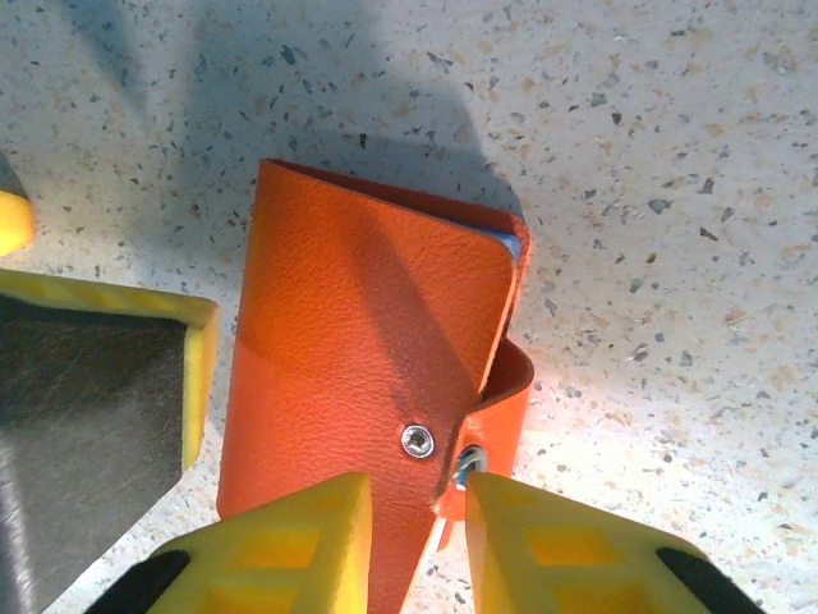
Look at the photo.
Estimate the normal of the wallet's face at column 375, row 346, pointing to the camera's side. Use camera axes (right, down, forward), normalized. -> (-0.35, 0.18, -0.92)
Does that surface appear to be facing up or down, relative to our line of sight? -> down
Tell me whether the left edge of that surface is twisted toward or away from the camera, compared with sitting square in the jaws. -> away
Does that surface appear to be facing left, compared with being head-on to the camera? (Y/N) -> Y
